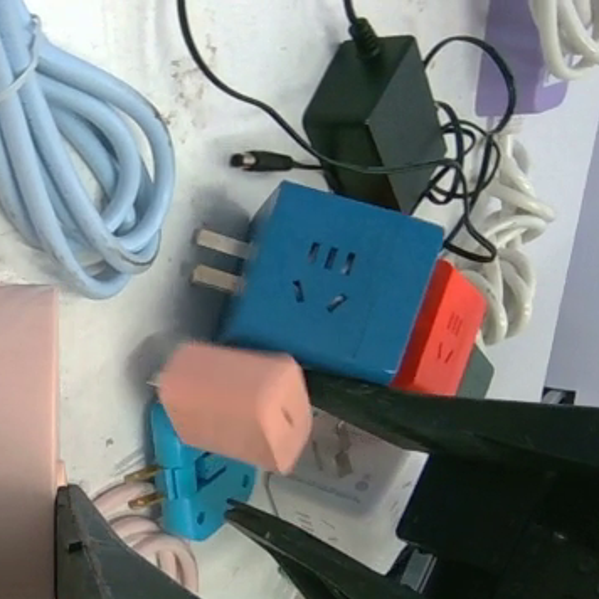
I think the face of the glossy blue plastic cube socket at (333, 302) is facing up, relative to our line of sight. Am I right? Yes
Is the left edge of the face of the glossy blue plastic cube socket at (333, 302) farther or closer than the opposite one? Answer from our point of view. Closer
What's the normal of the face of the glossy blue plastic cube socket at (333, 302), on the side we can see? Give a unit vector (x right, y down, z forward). x=0.30, y=-0.26, z=-0.92
